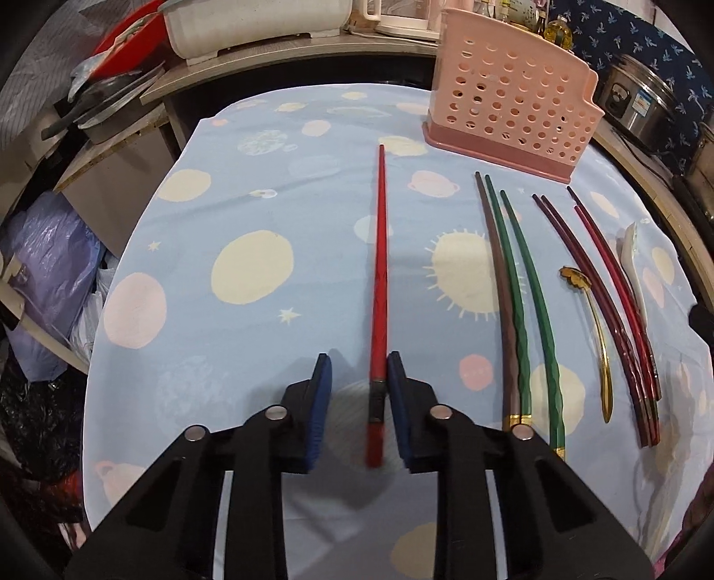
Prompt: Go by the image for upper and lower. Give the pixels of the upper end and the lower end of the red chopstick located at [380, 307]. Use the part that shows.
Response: [381, 145] and [373, 468]

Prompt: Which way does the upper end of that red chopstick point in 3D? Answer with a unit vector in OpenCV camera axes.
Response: (0.06, -0.85, 0.53)

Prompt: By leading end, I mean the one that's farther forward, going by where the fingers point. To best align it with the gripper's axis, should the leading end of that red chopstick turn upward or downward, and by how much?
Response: turn it 43 deg downward

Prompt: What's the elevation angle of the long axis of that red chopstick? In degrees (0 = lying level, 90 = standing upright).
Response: 1 deg

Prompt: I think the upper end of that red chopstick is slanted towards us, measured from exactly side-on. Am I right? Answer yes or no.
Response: no

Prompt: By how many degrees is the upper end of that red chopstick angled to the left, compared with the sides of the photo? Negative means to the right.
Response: -1

